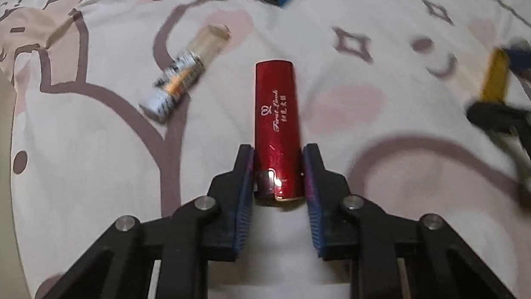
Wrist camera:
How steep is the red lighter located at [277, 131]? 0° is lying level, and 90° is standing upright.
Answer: 3 degrees
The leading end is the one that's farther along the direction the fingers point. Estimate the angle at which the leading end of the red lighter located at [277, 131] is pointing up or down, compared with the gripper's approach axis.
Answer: 40 degrees up
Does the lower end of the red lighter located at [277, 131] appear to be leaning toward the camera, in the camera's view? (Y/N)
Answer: Y
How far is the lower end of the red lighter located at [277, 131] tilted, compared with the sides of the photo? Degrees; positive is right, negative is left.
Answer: 2
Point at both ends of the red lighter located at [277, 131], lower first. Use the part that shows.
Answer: [280, 202] and [274, 59]
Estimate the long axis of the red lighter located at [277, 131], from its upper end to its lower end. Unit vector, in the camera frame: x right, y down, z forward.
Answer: (0.02, 0.94, -0.35)
